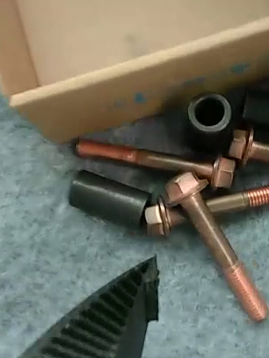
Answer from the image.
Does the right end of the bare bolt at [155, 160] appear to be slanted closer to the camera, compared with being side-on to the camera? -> yes
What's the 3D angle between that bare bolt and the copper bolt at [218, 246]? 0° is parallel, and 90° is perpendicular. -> 51°
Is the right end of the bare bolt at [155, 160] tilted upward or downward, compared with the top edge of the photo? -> down
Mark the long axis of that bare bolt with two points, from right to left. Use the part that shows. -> [233, 175] and [75, 145]
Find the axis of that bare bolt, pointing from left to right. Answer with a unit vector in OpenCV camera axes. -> [0.95, 0.19, -0.26]
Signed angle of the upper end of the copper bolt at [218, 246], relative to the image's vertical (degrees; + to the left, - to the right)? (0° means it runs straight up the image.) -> 30
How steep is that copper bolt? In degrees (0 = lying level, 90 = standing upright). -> 17°
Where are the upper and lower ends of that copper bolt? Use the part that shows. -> [177, 175] and [262, 320]
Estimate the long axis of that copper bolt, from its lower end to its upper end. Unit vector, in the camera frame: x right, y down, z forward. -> [-0.52, -0.85, -0.06]
